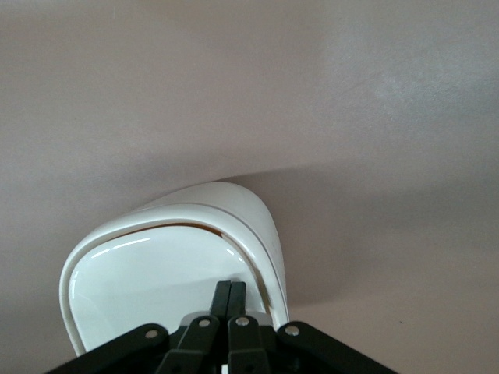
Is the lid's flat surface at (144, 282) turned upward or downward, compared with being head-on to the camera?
down
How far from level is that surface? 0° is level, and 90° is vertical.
6 degrees
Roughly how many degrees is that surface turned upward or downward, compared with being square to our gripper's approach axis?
down by 8 degrees
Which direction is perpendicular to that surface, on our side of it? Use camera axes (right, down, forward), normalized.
(-0.06, 0.27, -0.96)
